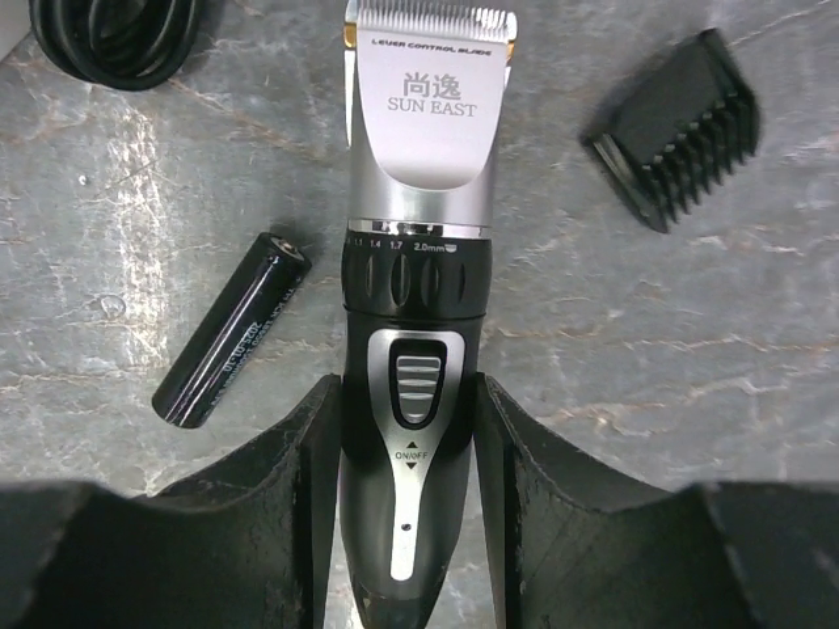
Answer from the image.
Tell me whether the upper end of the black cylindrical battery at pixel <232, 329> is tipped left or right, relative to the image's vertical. right
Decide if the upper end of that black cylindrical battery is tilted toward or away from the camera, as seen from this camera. toward the camera
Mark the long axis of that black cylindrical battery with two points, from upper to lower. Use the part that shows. <289, 242> and <171, 422>
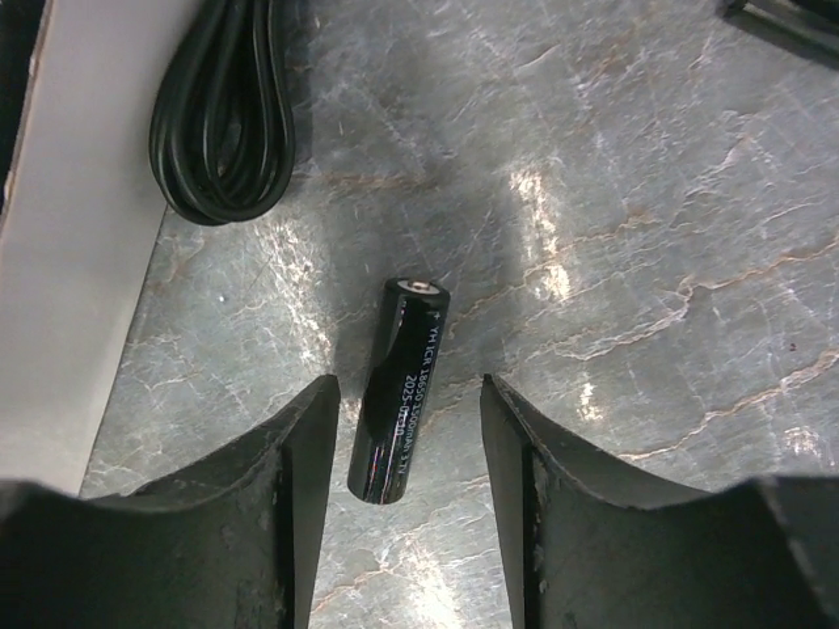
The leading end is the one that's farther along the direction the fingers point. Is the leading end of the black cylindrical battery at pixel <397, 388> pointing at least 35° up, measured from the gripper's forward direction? yes
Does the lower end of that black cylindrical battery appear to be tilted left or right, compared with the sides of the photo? left
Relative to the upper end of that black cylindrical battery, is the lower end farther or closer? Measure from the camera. farther
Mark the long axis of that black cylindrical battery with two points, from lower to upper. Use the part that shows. <373, 503> and <421, 280>
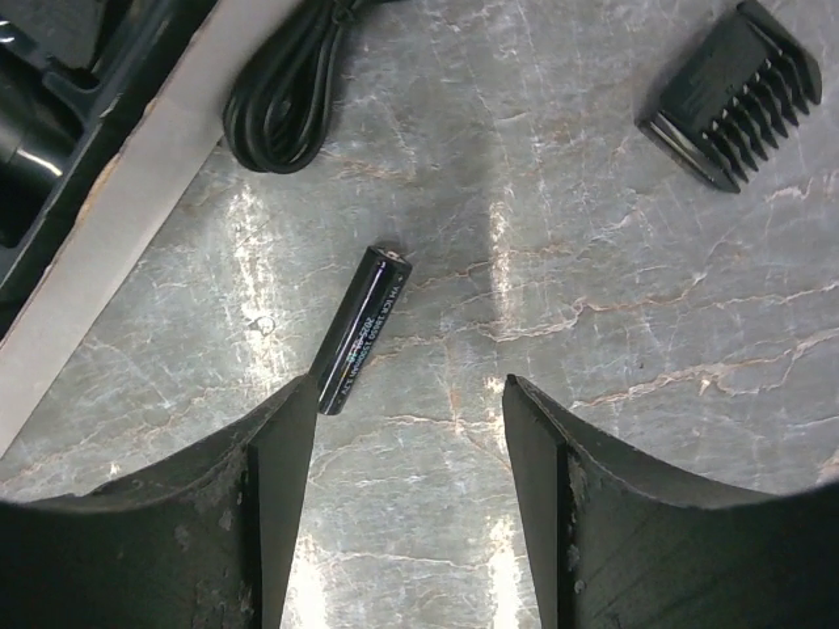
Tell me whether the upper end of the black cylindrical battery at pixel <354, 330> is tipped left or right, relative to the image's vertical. right
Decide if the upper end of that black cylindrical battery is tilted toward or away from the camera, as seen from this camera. toward the camera
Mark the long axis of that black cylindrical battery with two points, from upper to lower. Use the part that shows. <390, 250> and <318, 411>
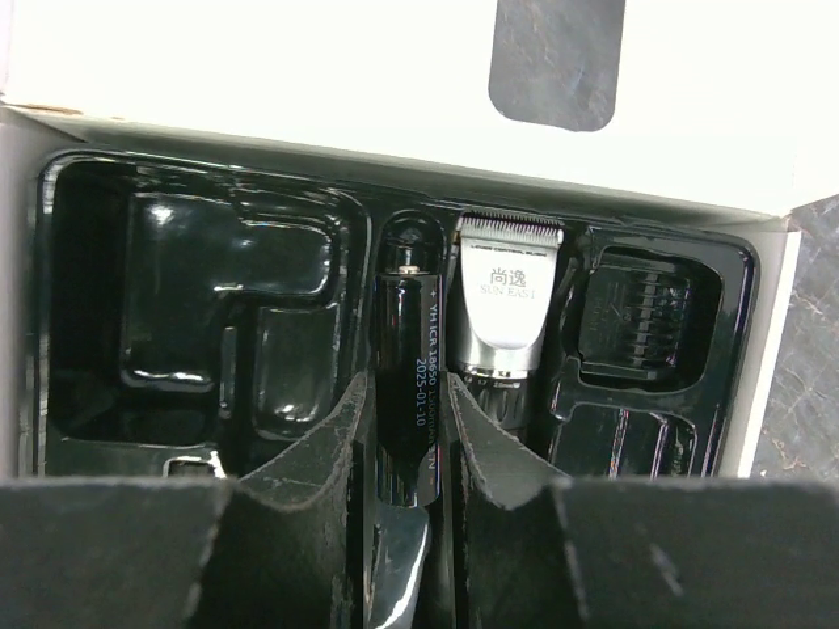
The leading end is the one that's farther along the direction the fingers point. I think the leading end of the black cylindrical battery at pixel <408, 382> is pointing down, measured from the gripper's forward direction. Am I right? no
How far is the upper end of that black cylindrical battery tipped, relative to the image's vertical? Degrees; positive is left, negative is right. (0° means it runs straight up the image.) -1
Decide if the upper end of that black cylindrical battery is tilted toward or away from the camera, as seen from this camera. toward the camera
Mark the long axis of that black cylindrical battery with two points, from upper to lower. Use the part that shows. <409, 266> and <406, 505>
